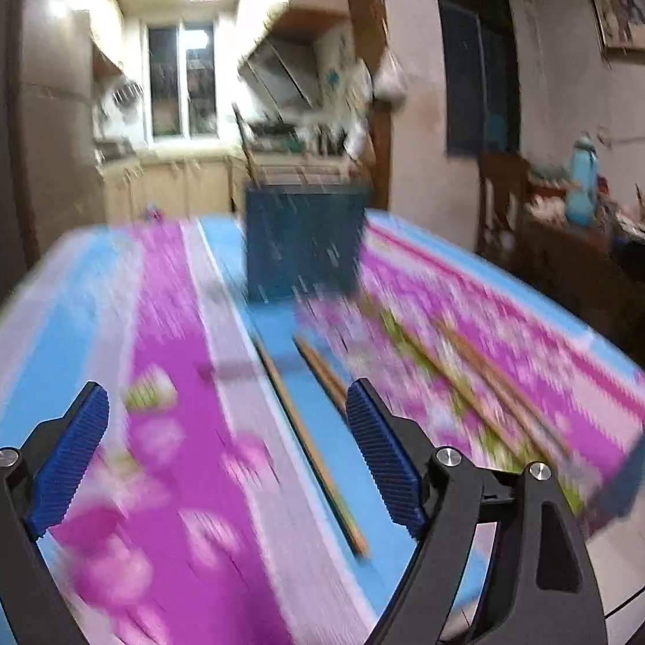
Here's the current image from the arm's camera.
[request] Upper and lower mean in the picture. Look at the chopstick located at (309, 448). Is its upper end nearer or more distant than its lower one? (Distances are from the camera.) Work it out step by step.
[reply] Ends: upper (254, 337); lower (362, 557)
Axis, lower to upper (right, down, forward): x=-0.41, y=-0.47, z=0.78
Result: more distant
